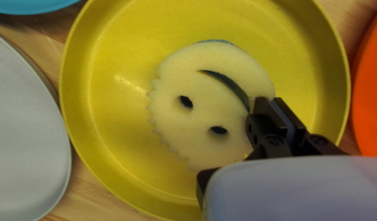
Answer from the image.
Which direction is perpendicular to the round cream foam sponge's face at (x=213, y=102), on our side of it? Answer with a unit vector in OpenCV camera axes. x=-0.25, y=0.43, z=-0.87
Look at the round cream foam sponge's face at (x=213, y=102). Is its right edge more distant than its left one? no
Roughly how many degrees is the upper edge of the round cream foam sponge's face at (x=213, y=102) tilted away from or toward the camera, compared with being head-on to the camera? toward by 24 degrees
